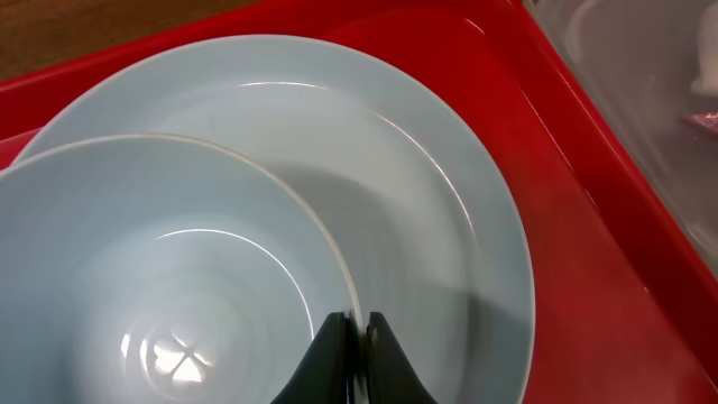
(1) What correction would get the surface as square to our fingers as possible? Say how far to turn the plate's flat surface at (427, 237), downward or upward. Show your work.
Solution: Normal (right, down, forward): (0.02, -0.26, -0.96)
Fingers: (0.01, -0.44, 0.90)
Result: Turn it 41° down
